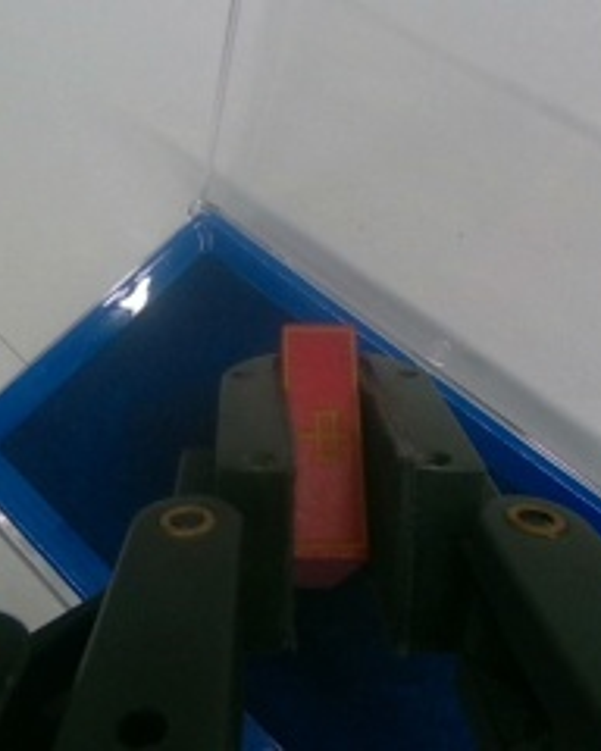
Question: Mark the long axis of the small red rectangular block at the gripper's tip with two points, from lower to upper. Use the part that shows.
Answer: <337, 586> and <319, 324>

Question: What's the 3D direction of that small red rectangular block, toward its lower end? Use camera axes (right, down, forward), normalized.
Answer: [0.05, 0.90, -0.43]

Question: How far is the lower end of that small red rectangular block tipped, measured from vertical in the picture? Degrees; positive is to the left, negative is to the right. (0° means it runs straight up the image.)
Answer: -4

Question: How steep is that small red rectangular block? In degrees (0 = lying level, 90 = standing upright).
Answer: 1 deg.

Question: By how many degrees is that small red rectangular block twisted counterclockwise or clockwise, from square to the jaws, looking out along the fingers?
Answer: CCW by 2 deg.

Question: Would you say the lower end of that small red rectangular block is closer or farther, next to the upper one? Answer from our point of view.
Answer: Closer.

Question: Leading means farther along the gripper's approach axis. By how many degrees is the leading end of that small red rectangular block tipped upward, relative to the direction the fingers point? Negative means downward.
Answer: 47

